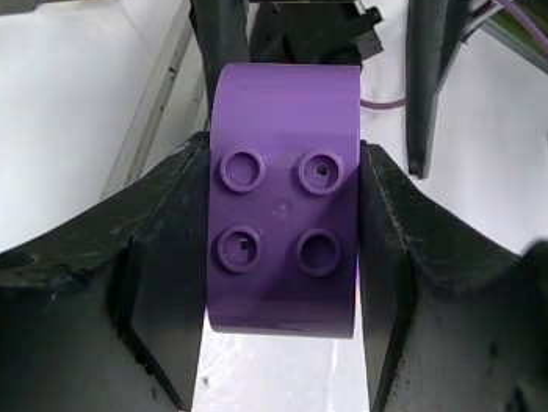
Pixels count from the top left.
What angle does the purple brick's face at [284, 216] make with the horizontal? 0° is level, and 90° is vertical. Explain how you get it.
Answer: Normal (right, down, forward): [-0.09, 0.12, -0.99]
Up: [0.52, -0.35, -0.78]
Result: 47 degrees
